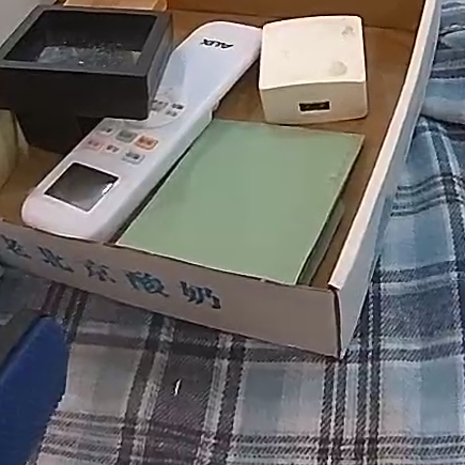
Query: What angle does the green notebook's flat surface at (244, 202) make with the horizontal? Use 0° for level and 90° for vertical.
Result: 2 degrees
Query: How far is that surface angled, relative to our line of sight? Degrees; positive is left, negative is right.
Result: 12
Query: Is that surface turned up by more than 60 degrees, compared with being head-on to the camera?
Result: Nope
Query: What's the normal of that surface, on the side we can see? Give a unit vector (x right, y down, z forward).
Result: (-0.16, -0.69, -0.71)
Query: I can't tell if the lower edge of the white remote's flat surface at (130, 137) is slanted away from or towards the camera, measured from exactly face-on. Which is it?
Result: Towards
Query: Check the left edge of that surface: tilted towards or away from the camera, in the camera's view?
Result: Away
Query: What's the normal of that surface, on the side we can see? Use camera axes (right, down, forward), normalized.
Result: (-0.12, -0.64, -0.76)
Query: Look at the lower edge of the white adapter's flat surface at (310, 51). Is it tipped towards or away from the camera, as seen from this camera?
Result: Towards
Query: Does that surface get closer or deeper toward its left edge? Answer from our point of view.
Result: Deeper
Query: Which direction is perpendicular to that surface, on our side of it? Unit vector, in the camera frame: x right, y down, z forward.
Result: (-0.19, -0.60, -0.78)
